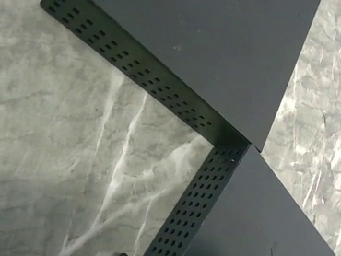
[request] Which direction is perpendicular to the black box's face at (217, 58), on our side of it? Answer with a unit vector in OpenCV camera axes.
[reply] (0.55, -0.11, -0.83)
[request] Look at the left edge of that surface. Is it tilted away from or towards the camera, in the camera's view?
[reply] towards
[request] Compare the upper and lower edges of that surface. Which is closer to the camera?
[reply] lower
